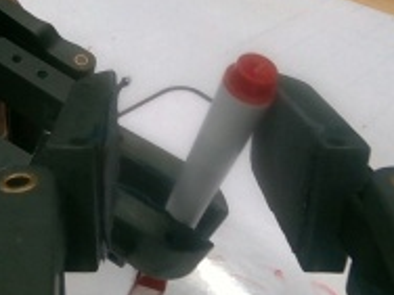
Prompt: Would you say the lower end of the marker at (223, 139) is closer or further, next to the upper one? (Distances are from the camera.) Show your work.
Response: Ends: lower (176, 219); upper (269, 58)
Axis, upper to lower (right, down, forward): x=-0.39, y=0.72, z=0.58
Result: Further.

